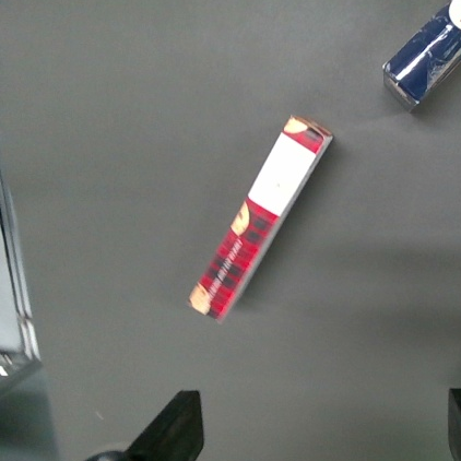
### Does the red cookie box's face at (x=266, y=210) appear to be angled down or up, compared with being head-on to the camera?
down

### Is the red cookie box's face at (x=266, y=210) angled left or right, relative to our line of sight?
left

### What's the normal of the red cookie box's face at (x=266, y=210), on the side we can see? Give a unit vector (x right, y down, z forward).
x=-0.31, y=0.24, z=-0.92

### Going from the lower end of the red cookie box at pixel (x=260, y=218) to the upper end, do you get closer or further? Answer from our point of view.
closer

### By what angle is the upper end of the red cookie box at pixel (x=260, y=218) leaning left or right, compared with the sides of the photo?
29 degrees right

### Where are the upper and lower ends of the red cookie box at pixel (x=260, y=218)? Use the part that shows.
(x=314, y=122) and (x=205, y=315)

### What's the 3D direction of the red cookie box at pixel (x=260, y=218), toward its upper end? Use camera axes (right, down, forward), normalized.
x=0.44, y=-0.82, z=-0.37

